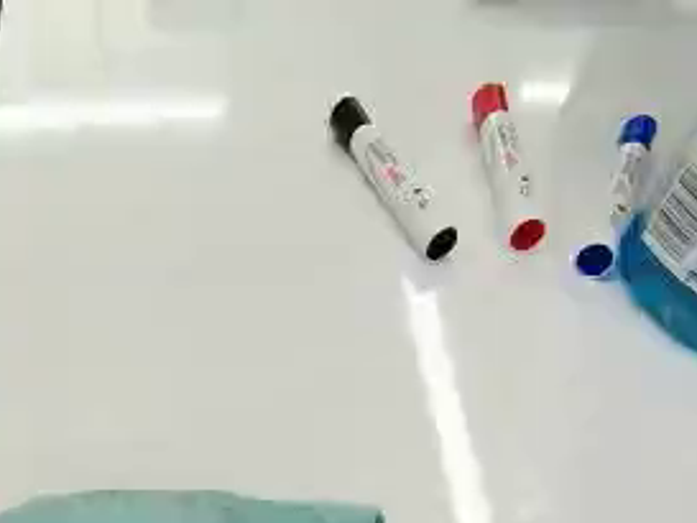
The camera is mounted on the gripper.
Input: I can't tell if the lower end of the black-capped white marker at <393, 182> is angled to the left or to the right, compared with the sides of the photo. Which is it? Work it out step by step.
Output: Ends: lower <447, 254>; upper <334, 105>
Result: right
